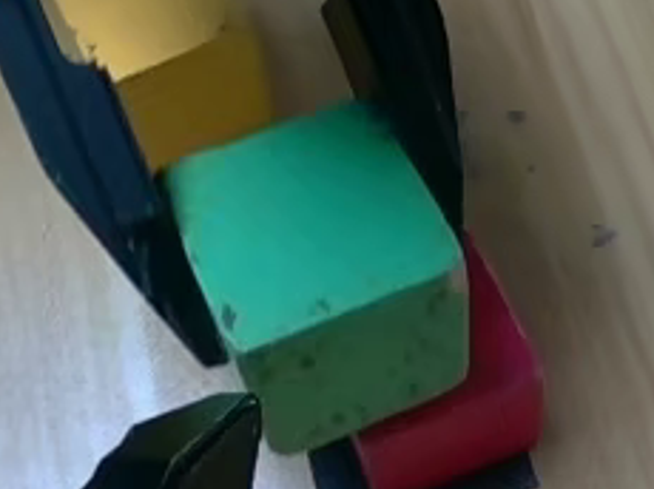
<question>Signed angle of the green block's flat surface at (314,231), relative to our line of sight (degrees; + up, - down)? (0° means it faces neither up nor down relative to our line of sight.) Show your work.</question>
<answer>Normal (right, down, forward): x=-0.09, y=-0.61, z=-0.79
Result: 39</answer>
